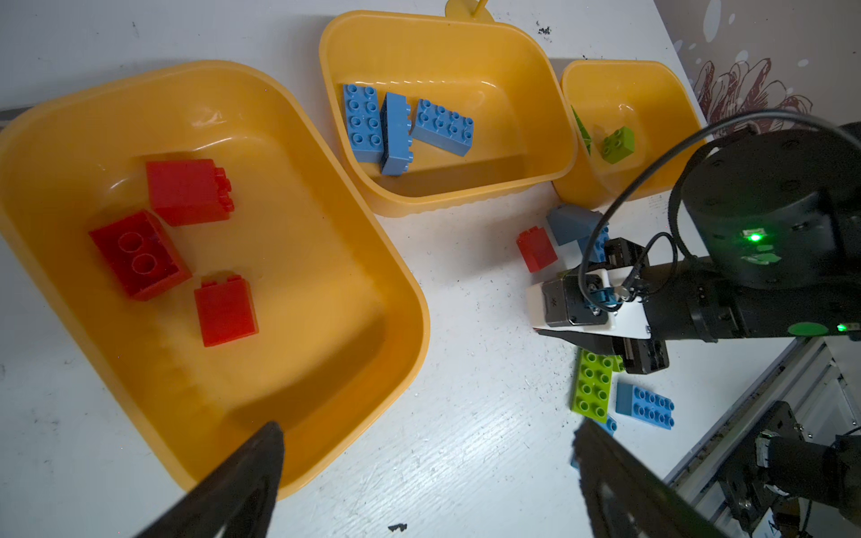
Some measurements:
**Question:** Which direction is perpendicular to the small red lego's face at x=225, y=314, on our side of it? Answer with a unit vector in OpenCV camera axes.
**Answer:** (0.39, -0.18, -0.90)

